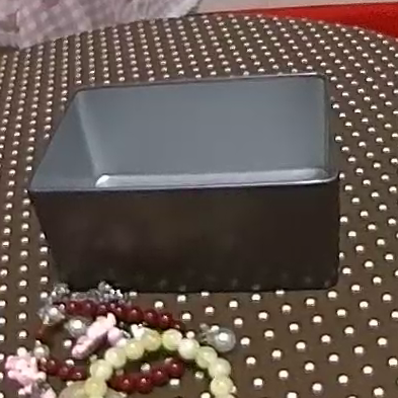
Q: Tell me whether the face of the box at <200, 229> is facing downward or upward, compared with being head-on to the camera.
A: down
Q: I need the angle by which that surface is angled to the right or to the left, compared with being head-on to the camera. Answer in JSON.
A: {"direction": "left", "degrees": 8}
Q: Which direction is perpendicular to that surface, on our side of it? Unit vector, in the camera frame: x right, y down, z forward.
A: [-0.11, 0.65, -0.75]
